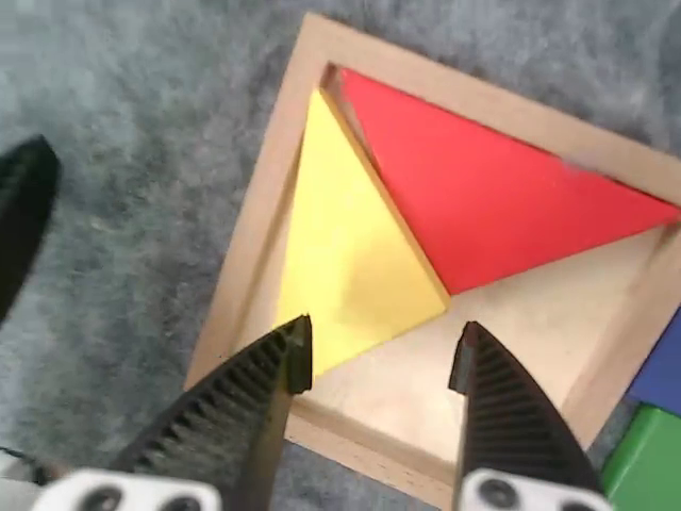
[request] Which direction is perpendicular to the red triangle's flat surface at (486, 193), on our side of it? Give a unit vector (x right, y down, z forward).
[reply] x=-0.19, y=0.23, z=-0.95
